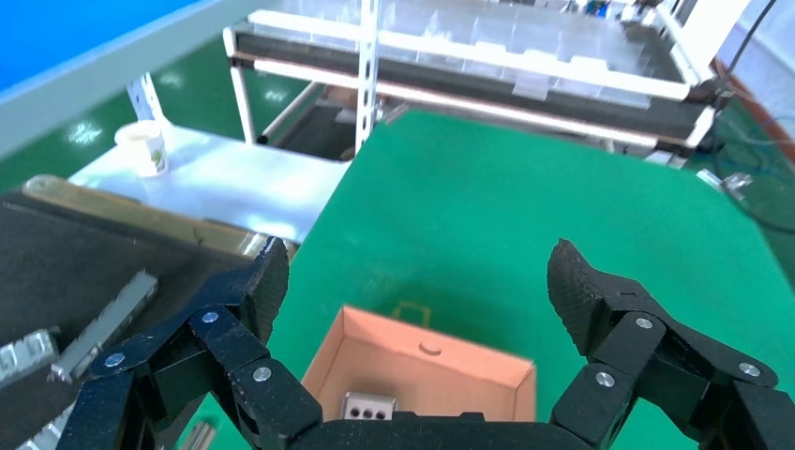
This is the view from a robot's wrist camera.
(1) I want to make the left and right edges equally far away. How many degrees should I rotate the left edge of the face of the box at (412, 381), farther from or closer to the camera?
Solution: turn it 5° farther from the camera
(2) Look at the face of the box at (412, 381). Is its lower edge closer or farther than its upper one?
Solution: closer
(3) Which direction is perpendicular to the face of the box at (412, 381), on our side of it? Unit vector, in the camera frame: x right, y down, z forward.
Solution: (0.05, -0.71, -0.70)
